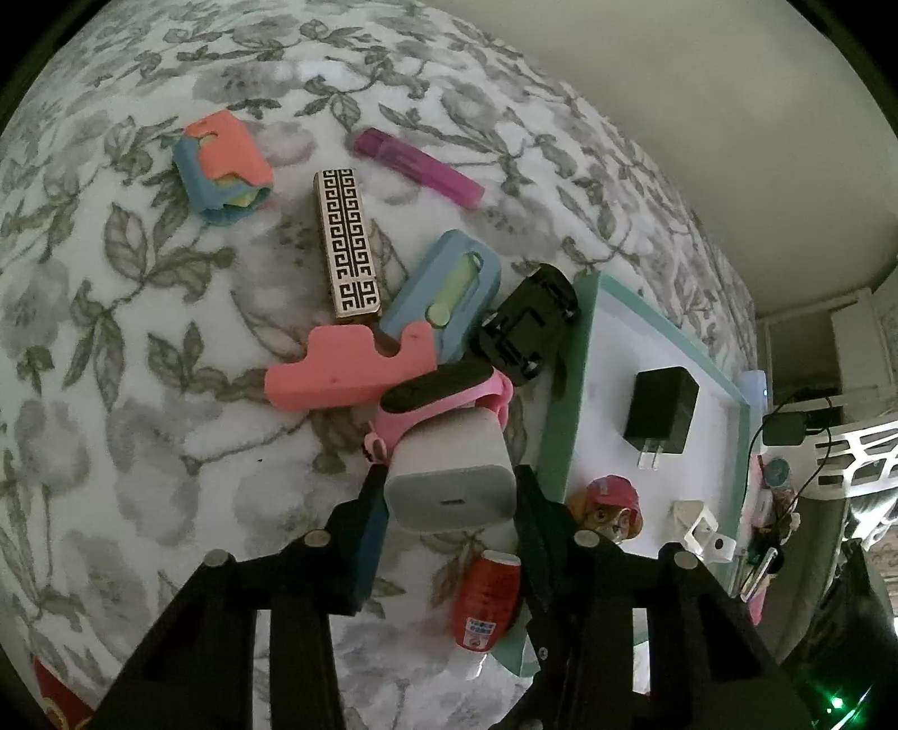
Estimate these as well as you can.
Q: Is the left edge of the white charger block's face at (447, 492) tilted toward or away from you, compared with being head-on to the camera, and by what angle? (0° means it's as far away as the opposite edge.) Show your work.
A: Normal (right, down, forward): (0.01, 0.27, -0.96)
Result: 0°
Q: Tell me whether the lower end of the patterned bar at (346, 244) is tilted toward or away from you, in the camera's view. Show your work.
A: Ends: lower (362, 320); upper (332, 168)
Axis, upper to lower (right, down, forward): (0.26, 0.96, -0.08)
Result: toward
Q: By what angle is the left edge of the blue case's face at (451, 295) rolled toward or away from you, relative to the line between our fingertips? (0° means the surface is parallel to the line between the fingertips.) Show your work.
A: Normal (right, down, forward): (0.36, -0.25, -0.90)
Line between the fingertips: (1.00, 0.01, 0.02)
Result: toward by 20°
